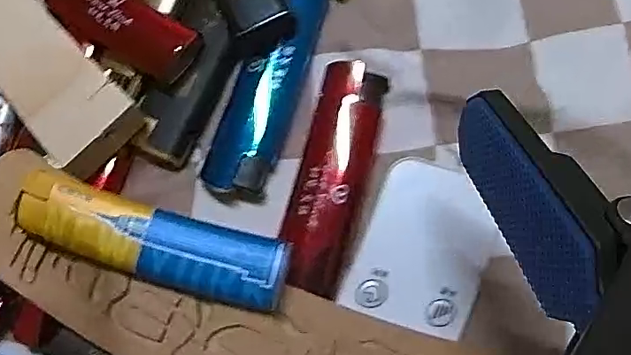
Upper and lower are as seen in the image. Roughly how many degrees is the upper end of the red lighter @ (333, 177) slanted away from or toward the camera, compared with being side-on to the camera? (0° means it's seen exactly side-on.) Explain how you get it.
Ends: upper (358, 60); lower (303, 292)
Axis, lower to upper (right, down, forward): (0.22, -0.96, 0.19)
Result: away by 12°
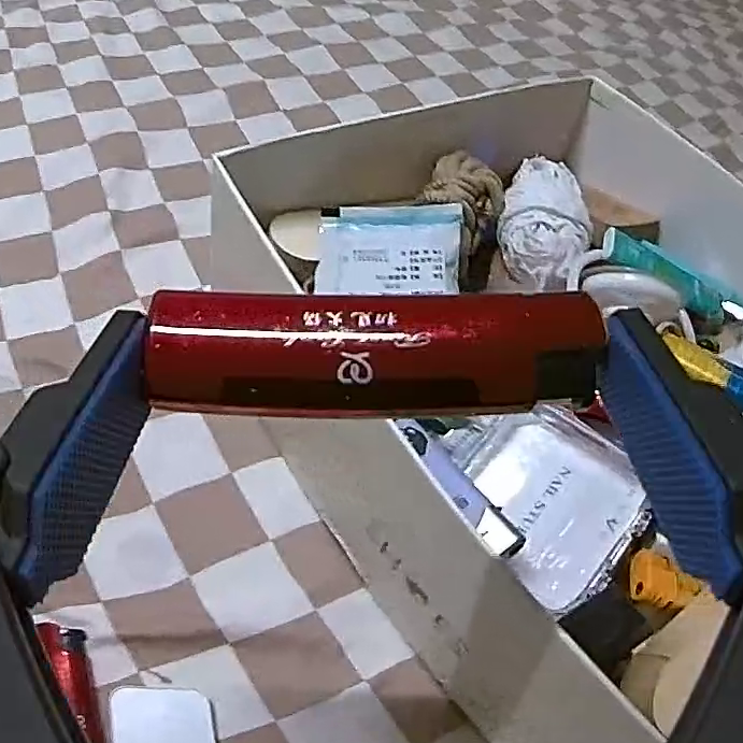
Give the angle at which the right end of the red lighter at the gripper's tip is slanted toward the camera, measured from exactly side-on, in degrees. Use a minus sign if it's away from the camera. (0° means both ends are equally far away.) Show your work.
Ends: right (606, 345); left (144, 349)
Axis, left to right (right, down, forward): (1.00, -0.01, 0.03)
Result: -2
